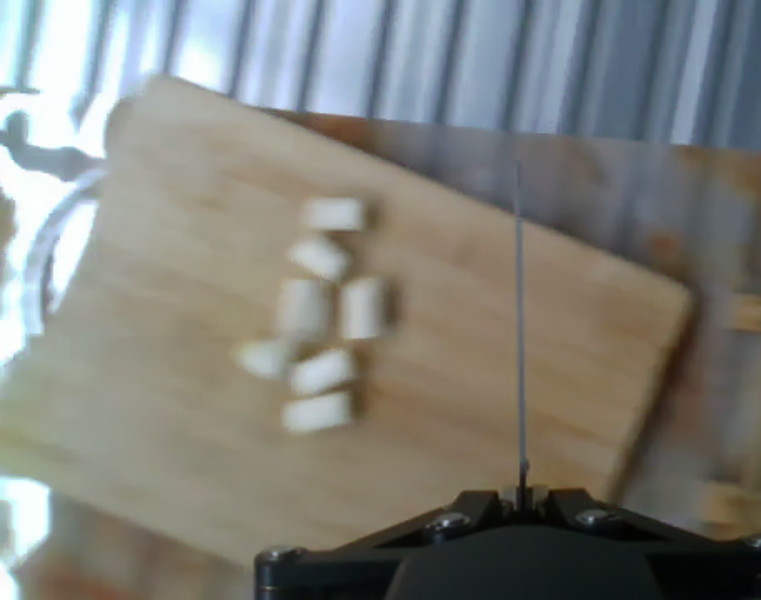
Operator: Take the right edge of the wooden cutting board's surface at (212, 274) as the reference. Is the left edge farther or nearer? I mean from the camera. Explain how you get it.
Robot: Normal (right, down, forward): (-0.16, 0.03, -0.99)
Result: farther
